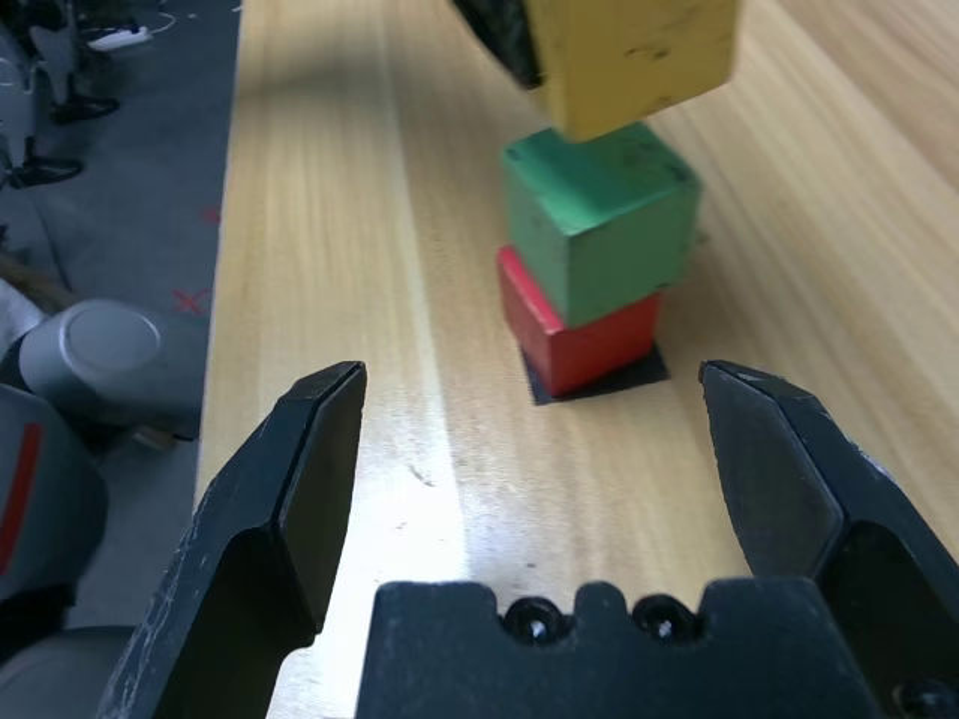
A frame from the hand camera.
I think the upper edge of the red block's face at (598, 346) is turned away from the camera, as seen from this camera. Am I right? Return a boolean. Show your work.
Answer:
Normal (right, down, forward): (0.40, 0.71, -0.58)
Result: false
